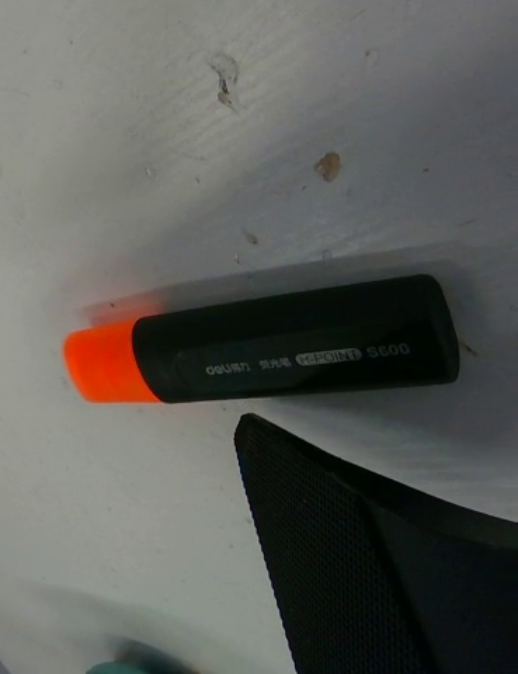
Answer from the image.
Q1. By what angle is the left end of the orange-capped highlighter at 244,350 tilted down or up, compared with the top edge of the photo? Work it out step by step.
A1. Ends: left 66,372; right 455,324
Result: 7 degrees down

